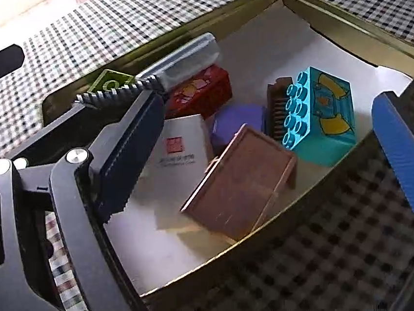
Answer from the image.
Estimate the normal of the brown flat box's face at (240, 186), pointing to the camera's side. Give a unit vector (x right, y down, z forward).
(0.12, -0.20, -0.97)
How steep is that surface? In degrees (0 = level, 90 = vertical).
28 deg
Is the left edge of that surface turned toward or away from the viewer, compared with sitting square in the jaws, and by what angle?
toward by 17 deg
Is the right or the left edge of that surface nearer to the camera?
left
